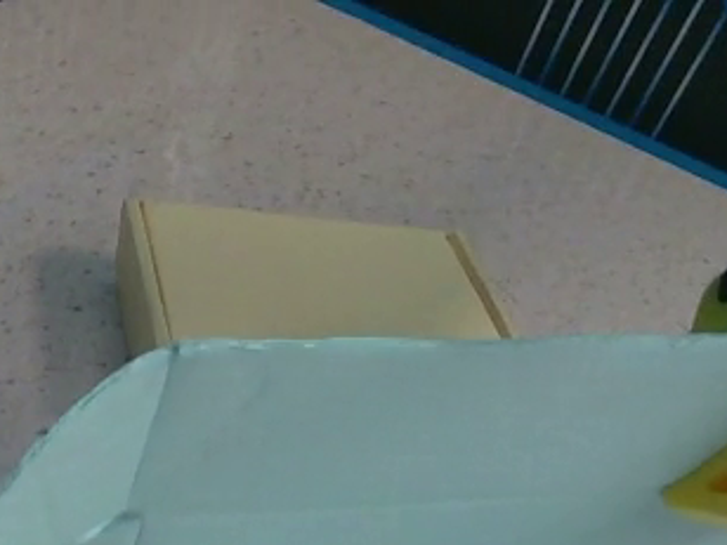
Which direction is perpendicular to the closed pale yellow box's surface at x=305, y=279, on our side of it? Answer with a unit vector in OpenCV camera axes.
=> [0.31, -0.80, -0.51]
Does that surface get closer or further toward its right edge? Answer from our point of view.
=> further
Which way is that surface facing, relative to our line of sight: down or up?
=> up
